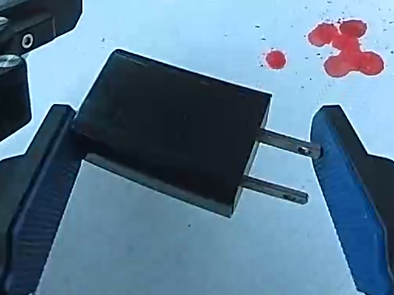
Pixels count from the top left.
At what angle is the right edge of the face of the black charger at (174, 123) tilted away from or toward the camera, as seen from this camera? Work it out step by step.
Normal (right, down, forward): x=-0.01, y=-0.34, z=-0.94
Result: toward the camera by 3 degrees
